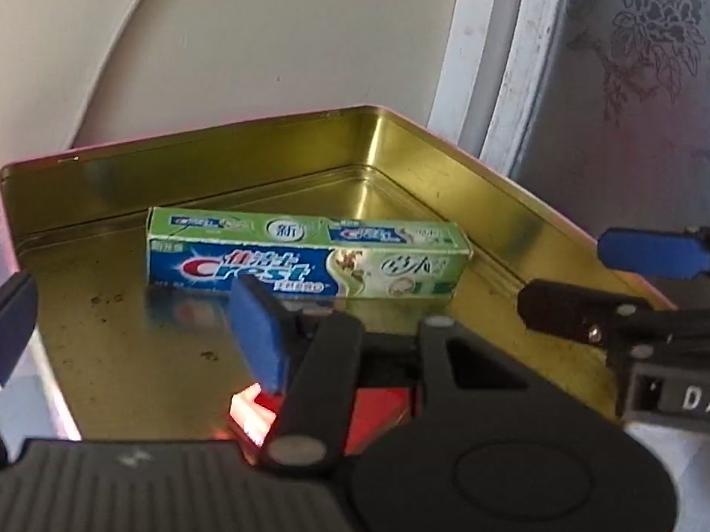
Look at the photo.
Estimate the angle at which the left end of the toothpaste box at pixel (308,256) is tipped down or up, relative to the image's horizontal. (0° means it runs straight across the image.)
Up by 3 degrees
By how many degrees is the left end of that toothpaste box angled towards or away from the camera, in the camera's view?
Towards by 13 degrees
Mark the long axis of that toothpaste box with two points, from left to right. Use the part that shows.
(145,245) and (470,261)
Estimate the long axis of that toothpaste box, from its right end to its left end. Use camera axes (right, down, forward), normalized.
x=-0.96, y=-0.05, z=-0.28
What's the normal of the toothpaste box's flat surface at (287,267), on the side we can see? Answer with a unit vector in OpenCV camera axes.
x=0.18, y=0.63, z=-0.76
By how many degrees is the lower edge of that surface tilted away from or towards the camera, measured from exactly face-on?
Away by 39 degrees
